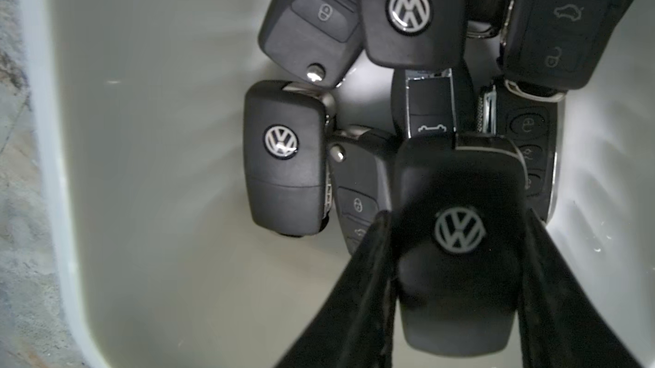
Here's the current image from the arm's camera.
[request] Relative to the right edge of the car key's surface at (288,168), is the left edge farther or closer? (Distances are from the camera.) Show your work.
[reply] Normal (right, down, forward): x=-0.28, y=0.48, z=-0.83
Result: Farther
